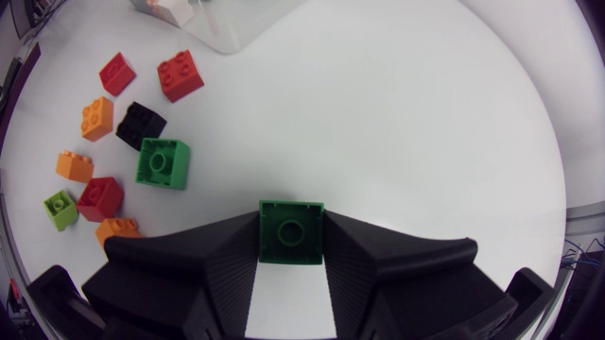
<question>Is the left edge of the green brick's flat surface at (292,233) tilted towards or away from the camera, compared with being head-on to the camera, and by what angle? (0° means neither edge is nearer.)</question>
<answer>0 degrees</answer>
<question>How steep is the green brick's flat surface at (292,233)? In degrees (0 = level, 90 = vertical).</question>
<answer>5 degrees</answer>
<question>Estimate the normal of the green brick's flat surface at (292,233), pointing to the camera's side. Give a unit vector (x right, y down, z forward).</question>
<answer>x=0.05, y=-0.10, z=-0.99</answer>
